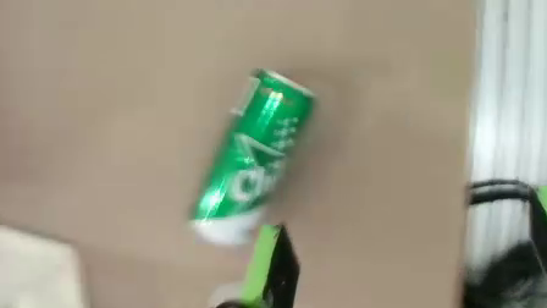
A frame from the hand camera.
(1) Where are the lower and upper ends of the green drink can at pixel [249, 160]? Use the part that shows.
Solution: [216, 244] and [285, 78]
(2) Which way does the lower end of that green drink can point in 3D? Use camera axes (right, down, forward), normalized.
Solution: (-0.40, 0.91, 0.15)
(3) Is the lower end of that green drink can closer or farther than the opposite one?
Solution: farther
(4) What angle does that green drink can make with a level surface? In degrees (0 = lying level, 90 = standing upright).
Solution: 0°
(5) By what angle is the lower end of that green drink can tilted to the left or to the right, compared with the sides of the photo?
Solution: 23° left
